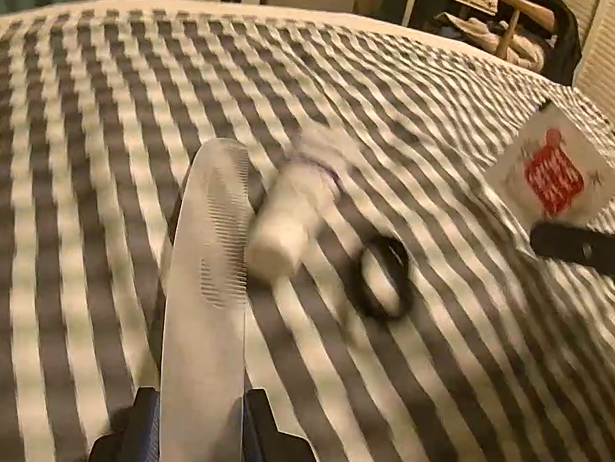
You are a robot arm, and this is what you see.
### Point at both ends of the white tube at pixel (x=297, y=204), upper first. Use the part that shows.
(x=333, y=128) and (x=259, y=279)

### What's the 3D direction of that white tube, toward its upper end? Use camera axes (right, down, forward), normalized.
x=0.27, y=-0.60, z=0.75

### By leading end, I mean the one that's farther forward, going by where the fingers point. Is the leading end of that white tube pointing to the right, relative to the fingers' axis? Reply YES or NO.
YES

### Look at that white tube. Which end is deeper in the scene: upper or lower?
the upper end

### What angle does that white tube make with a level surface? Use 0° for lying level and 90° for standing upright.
2°

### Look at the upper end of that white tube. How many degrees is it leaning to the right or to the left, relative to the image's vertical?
26° to the right

